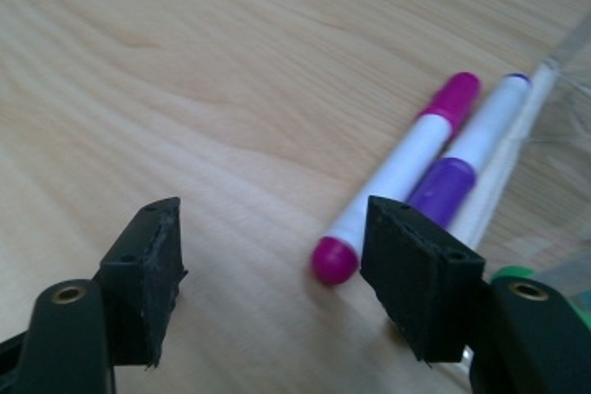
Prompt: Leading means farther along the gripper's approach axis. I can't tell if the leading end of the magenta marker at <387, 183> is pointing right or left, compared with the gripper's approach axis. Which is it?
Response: right

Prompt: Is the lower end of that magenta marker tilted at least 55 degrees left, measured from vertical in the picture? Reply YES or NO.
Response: NO

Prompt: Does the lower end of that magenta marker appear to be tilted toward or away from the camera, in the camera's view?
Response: toward

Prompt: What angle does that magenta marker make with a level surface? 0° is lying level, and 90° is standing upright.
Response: 0 degrees

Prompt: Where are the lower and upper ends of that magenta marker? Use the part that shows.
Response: <312, 273> and <475, 76>

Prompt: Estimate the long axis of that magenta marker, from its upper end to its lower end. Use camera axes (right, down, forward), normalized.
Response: x=-0.58, y=0.58, z=-0.58

